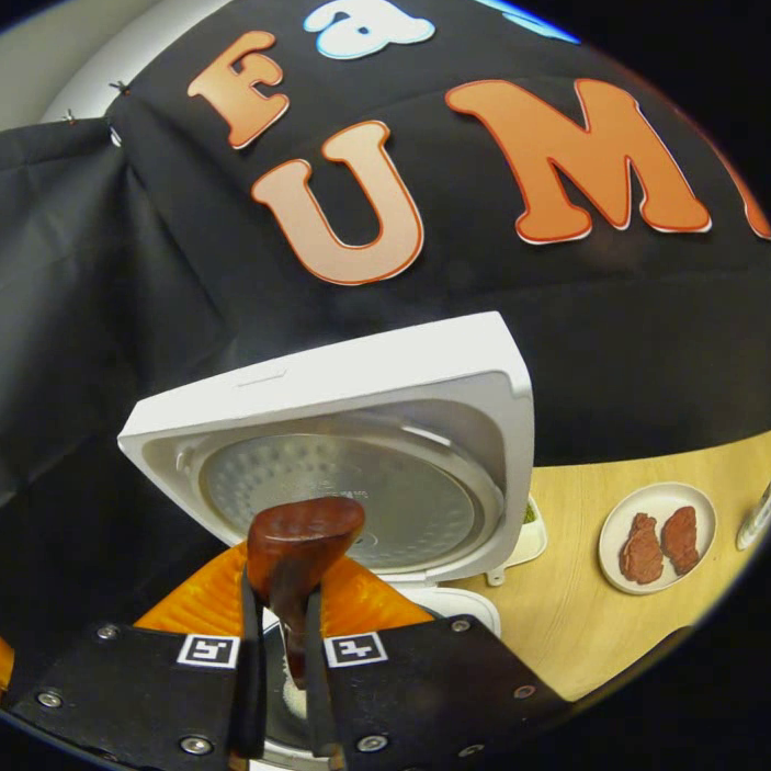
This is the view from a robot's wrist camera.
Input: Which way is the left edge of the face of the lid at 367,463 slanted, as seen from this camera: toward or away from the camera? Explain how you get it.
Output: Normal (right, down, forward): [-0.12, 0.58, -0.81]
Result: Away.
